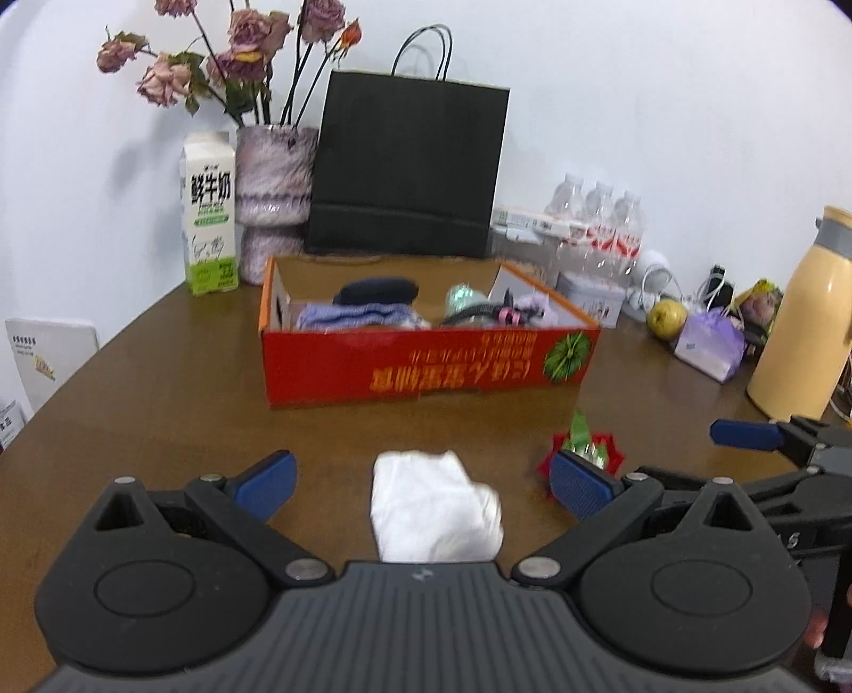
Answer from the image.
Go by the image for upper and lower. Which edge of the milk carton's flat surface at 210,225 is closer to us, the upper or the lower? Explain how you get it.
Normal (right, down, forward): [0.66, 0.40, -0.64]
Result: upper
